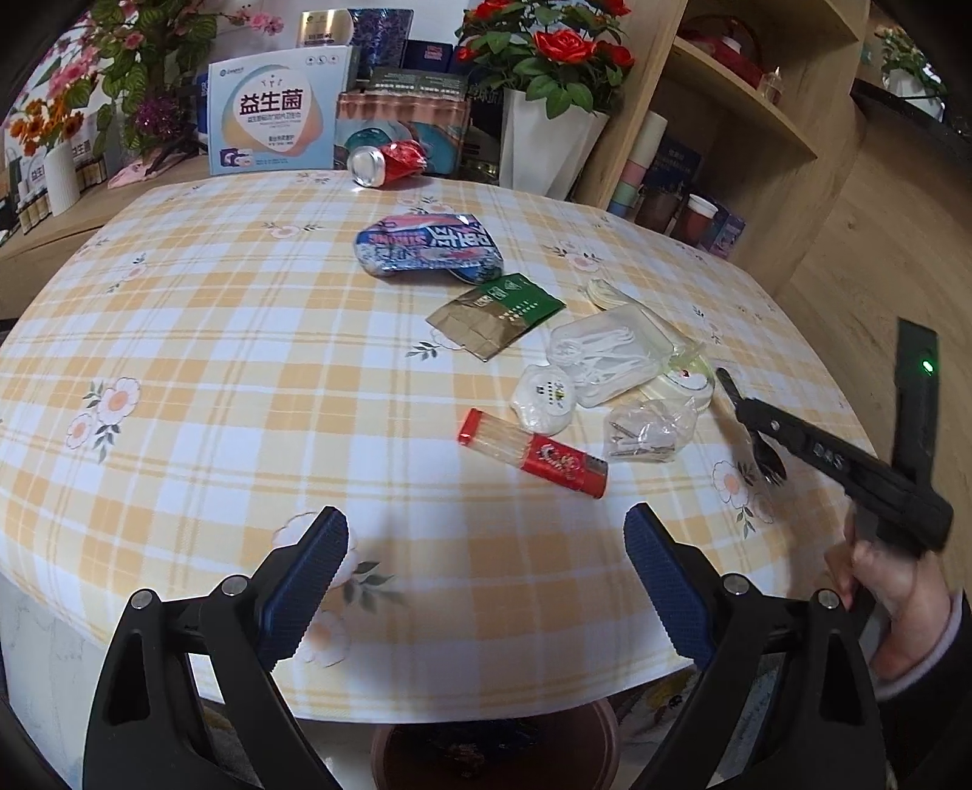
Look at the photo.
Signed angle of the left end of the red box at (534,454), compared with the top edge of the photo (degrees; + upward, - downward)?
23
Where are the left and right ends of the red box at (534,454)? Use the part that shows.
(461,423) and (608,484)
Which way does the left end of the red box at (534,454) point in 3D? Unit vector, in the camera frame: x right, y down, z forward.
(-0.92, -0.38, 0.14)
